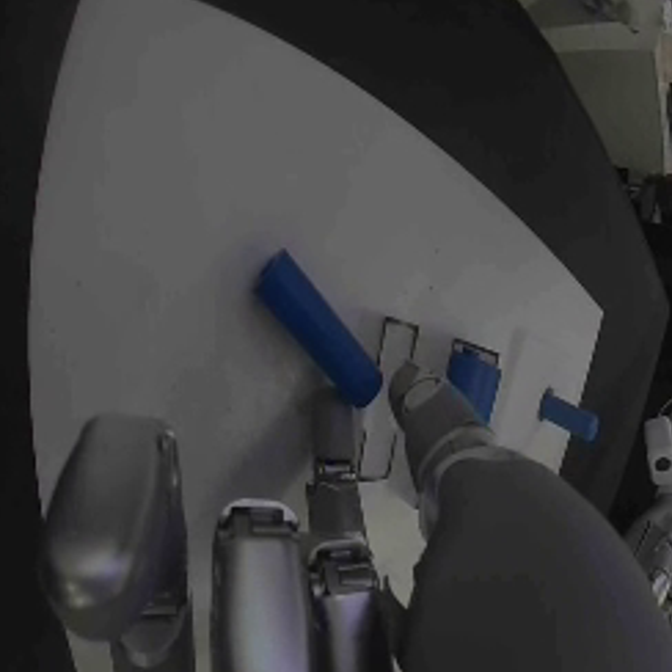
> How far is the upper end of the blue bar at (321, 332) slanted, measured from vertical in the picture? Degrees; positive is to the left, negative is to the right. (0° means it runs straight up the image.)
38
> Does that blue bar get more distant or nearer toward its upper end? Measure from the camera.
Nearer.
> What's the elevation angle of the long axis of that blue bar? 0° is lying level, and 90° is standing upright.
1°.
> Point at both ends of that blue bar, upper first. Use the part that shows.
(267, 265) and (372, 399)
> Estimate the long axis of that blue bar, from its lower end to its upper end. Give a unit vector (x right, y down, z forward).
(-0.60, -0.65, -0.47)
